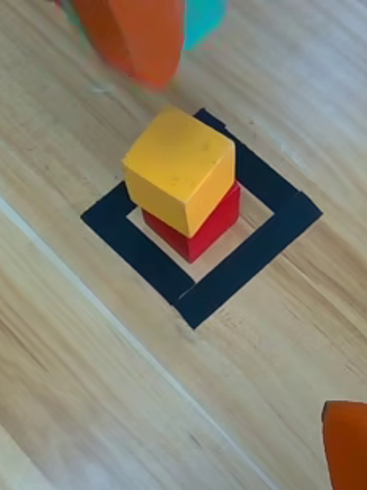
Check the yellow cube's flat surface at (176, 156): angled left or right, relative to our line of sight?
Left.
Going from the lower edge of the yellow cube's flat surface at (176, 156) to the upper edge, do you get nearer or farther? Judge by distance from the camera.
Farther.
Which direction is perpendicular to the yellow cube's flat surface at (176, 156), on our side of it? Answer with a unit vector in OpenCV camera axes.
(-0.11, -0.38, -0.92)
